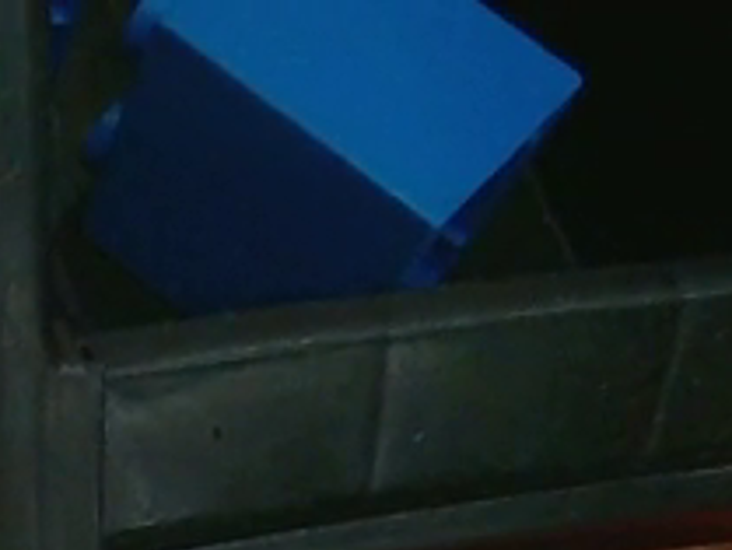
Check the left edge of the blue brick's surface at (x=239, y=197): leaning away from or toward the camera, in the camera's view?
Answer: away from the camera
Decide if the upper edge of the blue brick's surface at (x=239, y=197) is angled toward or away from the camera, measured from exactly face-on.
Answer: toward the camera
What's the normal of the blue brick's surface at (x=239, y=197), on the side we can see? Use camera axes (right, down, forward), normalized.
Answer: (-0.45, 0.50, -0.74)
